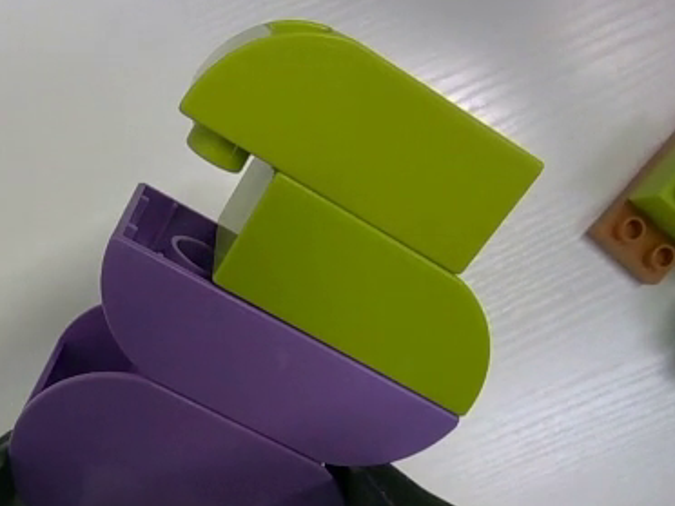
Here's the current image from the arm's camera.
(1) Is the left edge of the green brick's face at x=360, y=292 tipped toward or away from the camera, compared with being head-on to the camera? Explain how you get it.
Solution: Normal (right, down, forward): [0.11, 0.36, -0.93]
Result: Toward the camera.
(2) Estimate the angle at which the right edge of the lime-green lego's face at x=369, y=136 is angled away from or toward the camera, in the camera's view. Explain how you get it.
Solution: Normal (right, down, forward): [0.10, 0.34, -0.94]
Result: Away from the camera by 8 degrees.
